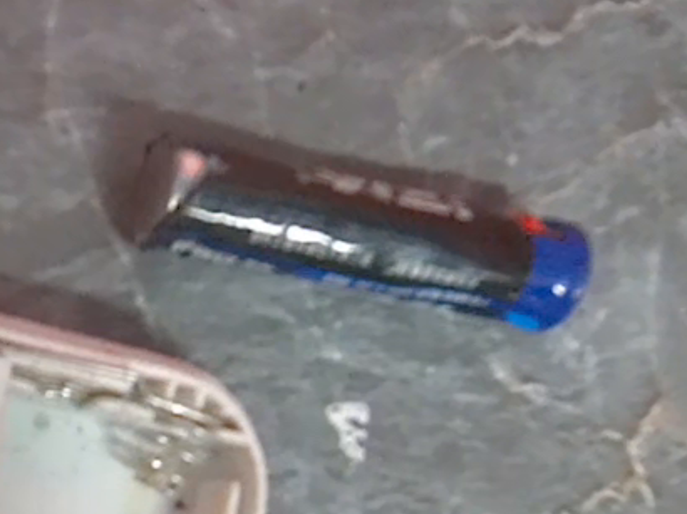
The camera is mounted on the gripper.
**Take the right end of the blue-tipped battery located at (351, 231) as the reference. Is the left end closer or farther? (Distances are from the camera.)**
closer

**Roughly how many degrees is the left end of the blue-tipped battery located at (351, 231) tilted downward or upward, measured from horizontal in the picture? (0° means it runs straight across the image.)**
upward by 13°

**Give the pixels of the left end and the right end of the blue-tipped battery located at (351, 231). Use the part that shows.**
(140, 182) and (586, 286)

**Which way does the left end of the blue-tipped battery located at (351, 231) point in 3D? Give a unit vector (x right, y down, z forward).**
(-0.85, -0.22, -0.48)

